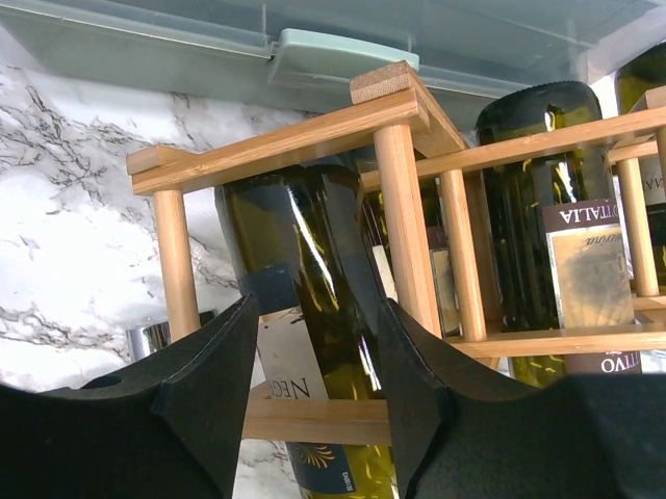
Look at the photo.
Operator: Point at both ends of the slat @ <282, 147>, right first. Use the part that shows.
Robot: <425, 104> and <134, 193>
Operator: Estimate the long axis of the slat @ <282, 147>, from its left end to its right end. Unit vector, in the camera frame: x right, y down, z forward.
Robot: [0.90, -0.16, -0.41]
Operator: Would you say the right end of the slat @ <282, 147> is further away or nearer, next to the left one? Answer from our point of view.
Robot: nearer
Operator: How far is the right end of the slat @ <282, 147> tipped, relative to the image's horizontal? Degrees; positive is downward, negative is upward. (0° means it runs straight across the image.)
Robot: -17
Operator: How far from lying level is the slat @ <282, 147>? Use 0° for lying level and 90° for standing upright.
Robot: 44 degrees
